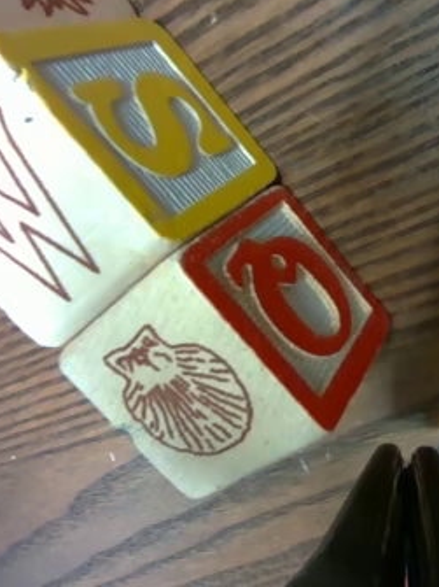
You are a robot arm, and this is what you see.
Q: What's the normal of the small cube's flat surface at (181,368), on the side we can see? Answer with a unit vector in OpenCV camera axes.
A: x=-0.50, y=0.47, z=-0.73
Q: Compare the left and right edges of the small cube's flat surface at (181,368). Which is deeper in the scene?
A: left
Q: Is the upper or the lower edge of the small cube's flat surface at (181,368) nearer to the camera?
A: upper
